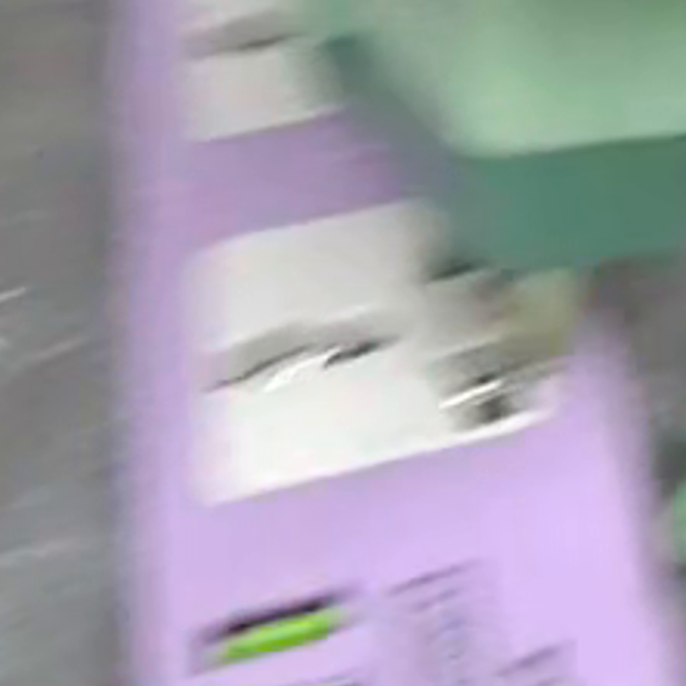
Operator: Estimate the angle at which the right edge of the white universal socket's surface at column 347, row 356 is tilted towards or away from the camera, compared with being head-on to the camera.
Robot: towards by 14°
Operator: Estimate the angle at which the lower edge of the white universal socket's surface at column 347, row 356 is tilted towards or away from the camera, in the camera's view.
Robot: towards by 41°
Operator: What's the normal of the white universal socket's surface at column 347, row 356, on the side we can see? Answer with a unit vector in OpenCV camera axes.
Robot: (-0.19, -0.64, -0.74)
